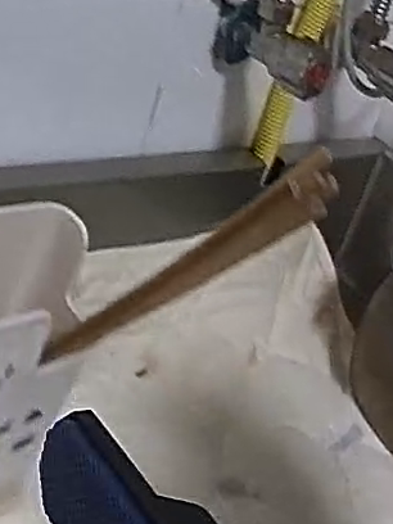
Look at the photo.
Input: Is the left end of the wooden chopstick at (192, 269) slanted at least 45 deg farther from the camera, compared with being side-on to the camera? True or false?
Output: false
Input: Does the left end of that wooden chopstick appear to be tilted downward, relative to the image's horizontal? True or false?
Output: true
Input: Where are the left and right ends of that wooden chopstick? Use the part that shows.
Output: (40, 361) and (336, 167)
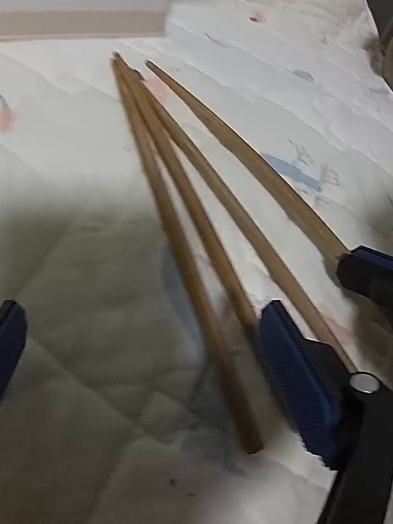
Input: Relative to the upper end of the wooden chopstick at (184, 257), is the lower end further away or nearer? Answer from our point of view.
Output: nearer
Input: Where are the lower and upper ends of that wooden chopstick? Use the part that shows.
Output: (252, 453) and (111, 60)
